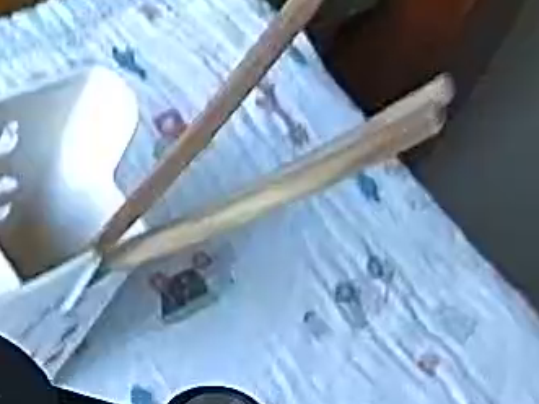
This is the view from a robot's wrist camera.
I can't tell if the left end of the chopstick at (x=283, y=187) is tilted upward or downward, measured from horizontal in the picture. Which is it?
Downward.

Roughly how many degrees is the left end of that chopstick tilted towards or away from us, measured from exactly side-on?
Away from us by 34 degrees.

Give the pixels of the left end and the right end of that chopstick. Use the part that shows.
(x=101, y=266) and (x=457, y=96)

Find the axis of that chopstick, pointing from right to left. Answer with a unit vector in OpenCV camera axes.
[-0.77, 0.32, 0.56]

